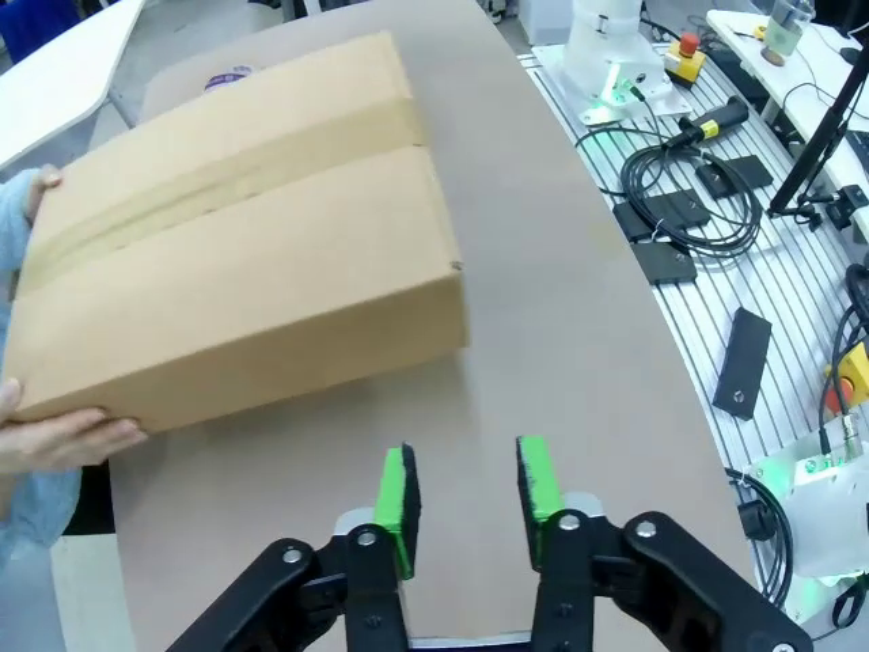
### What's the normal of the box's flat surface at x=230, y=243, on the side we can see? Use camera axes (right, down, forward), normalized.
(-0.08, -0.41, -0.91)

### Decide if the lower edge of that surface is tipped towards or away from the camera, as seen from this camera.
Towards.

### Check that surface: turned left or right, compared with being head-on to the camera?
Left.

